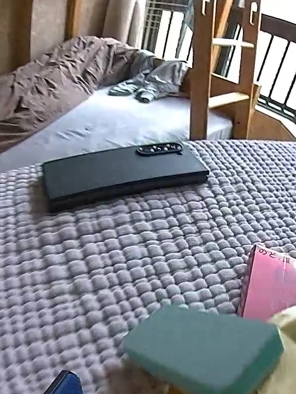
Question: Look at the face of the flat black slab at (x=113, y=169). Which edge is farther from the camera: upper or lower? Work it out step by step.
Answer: Normal (right, down, forward): [0.07, -0.78, -0.62]
Result: upper

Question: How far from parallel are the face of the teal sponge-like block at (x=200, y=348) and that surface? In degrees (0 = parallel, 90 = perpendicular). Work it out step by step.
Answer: Normal (right, down, forward): [-0.34, -0.93, -0.13]
Other normal: [0.07, -0.78, -0.62]
Result: 39°

